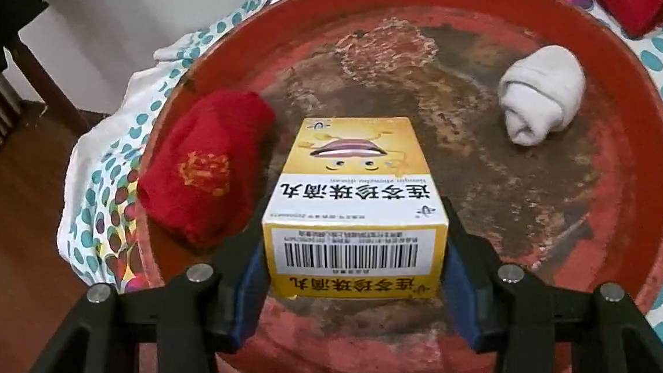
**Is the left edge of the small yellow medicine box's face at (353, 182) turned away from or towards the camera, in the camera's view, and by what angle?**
1 deg away from the camera

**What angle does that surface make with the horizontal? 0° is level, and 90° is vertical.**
27 deg

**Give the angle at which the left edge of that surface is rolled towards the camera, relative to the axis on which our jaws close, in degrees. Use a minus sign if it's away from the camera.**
-1

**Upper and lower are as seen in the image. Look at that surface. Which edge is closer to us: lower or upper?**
the lower edge

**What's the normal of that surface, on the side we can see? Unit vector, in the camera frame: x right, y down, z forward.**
x=-0.04, y=-0.83, z=-0.56

